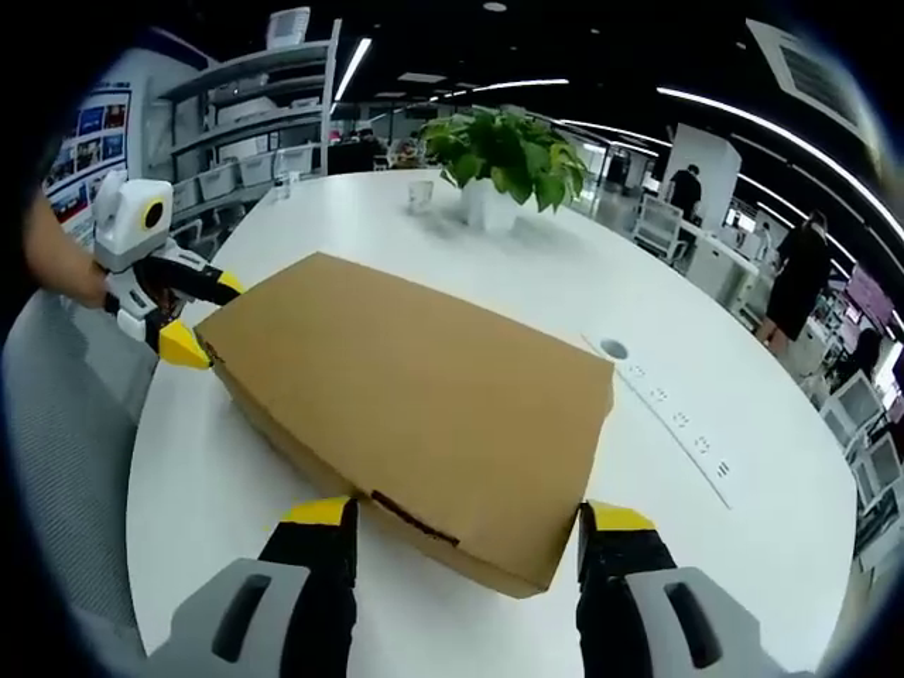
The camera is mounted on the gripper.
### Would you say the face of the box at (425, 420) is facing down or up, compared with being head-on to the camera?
up

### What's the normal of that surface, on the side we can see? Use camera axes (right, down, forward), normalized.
[0.08, -0.78, -0.62]

